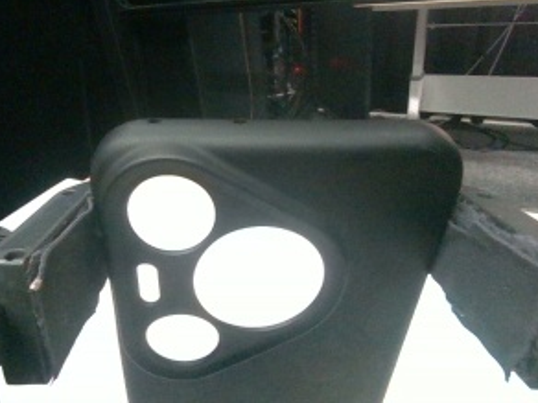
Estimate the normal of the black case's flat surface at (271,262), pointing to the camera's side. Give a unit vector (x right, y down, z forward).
[0.12, 0.39, -0.91]

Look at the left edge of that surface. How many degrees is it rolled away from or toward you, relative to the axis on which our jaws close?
toward me by 1°

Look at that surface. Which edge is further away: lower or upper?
the lower edge

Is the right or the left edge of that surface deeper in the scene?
the right edge

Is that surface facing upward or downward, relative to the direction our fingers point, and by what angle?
downward by 3°

